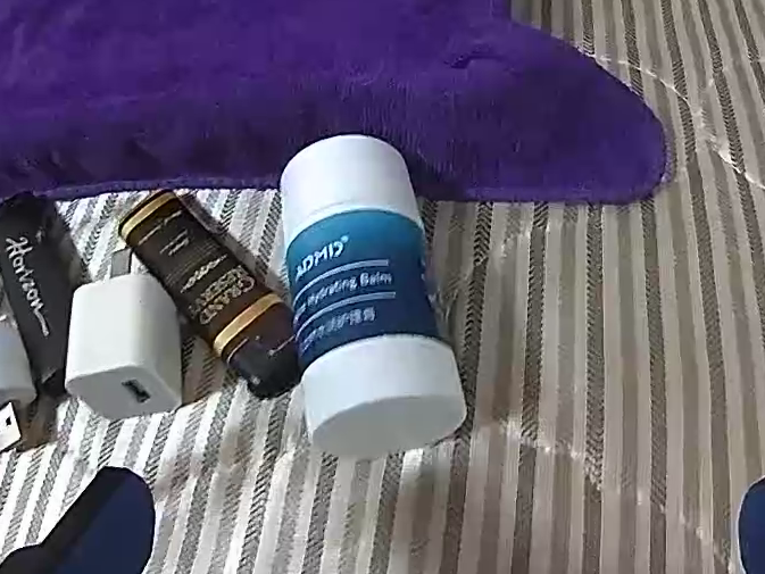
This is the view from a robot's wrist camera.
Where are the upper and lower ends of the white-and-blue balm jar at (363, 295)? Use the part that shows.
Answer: (335, 136) and (394, 454)
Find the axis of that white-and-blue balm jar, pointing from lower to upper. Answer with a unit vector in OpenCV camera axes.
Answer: [-0.17, -0.85, 0.50]
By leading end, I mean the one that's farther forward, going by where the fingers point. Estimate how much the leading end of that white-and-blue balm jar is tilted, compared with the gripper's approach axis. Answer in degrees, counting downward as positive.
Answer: -44
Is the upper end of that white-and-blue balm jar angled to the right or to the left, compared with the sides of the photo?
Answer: left
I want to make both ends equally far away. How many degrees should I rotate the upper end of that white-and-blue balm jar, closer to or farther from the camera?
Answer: turn it 32 degrees closer to the camera
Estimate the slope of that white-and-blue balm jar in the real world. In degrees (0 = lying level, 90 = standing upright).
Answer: 2 degrees
